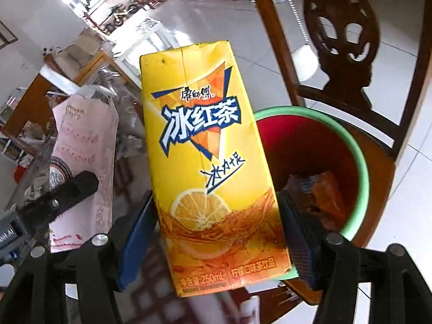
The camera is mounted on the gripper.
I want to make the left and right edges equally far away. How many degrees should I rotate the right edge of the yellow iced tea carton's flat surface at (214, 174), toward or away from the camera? turn it 1° away from the camera
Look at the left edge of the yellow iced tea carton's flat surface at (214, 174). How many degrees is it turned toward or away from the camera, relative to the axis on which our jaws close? 0°
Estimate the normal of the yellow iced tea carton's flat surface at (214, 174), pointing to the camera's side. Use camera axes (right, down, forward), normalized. x=-0.01, y=-0.15, z=-0.99
